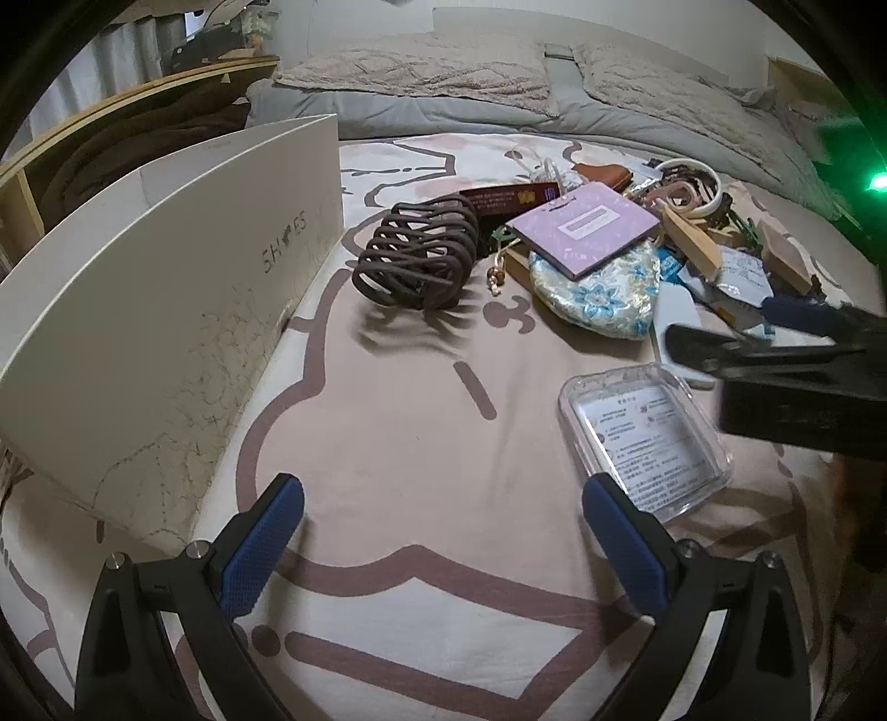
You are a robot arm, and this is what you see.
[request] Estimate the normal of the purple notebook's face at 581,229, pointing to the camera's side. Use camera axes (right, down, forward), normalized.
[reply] x=-0.21, y=-0.49, z=-0.84
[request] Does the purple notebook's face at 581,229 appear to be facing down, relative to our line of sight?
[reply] no
